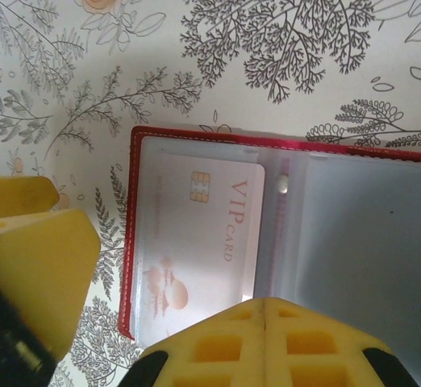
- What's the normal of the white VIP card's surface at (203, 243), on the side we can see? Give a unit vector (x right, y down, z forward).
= [-0.62, 0.02, -0.79]
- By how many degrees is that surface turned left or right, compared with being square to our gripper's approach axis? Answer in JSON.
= {"direction": "left", "degrees": 31}
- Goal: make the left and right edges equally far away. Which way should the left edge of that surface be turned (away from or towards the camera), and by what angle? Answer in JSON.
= {"turn": "towards", "degrees": 40}
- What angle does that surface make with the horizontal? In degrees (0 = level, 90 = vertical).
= 2°
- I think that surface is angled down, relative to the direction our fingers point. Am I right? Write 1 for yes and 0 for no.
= 0
